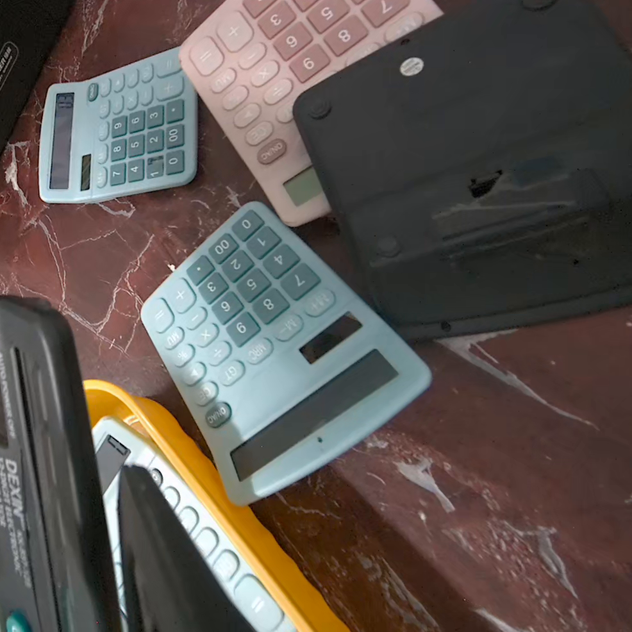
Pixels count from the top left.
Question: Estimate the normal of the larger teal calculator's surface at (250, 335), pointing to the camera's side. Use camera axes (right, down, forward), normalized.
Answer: [-0.31, -0.22, -0.93]

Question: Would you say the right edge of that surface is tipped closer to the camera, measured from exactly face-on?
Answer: yep

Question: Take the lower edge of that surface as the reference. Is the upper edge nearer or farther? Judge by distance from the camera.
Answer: farther

